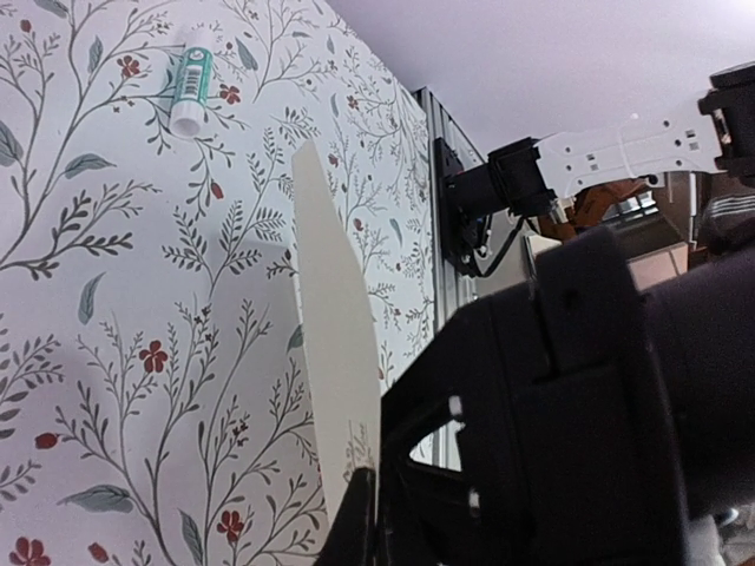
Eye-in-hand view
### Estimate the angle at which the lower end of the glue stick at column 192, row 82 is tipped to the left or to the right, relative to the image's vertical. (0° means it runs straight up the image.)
9 degrees left

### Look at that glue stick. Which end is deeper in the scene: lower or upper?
upper

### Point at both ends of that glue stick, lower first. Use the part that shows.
column 185, row 138 and column 202, row 27

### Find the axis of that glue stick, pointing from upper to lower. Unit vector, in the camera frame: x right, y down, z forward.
(0.15, 0.95, -0.26)

